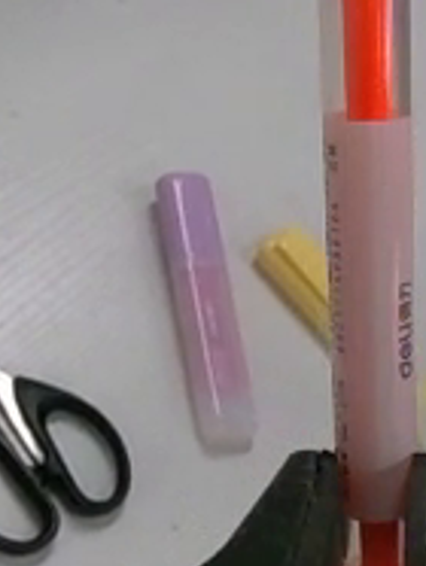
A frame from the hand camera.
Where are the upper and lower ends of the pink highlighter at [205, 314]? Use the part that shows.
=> [178, 173] and [232, 453]
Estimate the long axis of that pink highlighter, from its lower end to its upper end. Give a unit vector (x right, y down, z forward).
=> [-0.18, -0.92, 0.35]
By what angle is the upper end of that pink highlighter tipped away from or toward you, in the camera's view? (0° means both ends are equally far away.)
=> Away by 20 degrees
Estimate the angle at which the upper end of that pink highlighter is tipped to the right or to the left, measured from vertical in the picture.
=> Left by 11 degrees
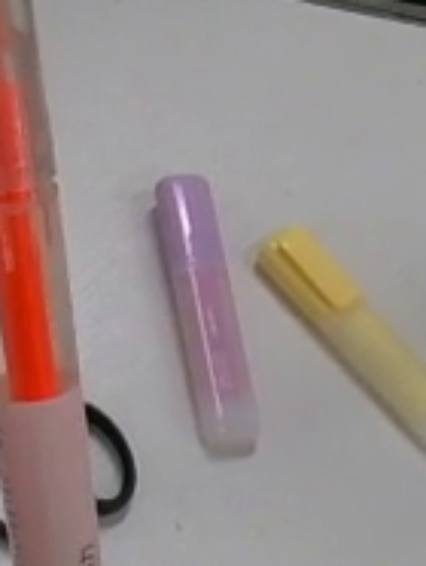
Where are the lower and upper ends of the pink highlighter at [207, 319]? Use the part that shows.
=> [236, 456] and [177, 175]
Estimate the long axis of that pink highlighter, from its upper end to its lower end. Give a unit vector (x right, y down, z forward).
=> [0.20, 0.91, -0.35]
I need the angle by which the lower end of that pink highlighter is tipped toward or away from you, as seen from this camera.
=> Toward by 19 degrees
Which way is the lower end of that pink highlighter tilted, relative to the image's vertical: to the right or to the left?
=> Right
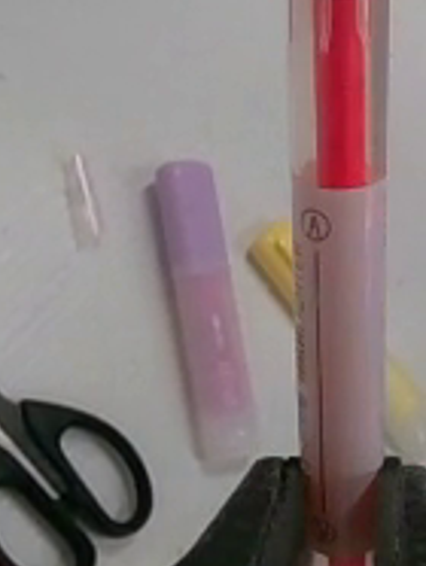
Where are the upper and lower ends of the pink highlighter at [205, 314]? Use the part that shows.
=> [180, 161] and [230, 466]
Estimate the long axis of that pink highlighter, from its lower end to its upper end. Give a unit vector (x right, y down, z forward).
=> [-0.16, -0.98, 0.11]
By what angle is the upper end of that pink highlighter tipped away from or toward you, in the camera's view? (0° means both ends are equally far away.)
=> Away by 5 degrees
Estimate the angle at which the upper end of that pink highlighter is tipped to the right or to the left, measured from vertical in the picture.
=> Left by 9 degrees
